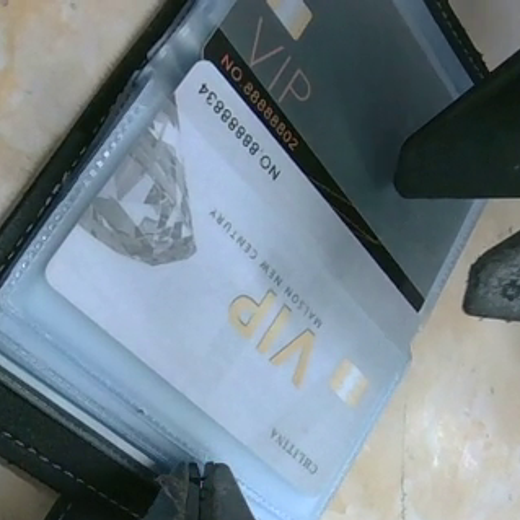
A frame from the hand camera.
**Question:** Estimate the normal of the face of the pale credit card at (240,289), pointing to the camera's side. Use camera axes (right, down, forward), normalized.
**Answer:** [0.60, -0.03, -0.80]

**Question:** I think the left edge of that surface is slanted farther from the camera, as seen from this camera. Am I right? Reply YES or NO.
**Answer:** NO

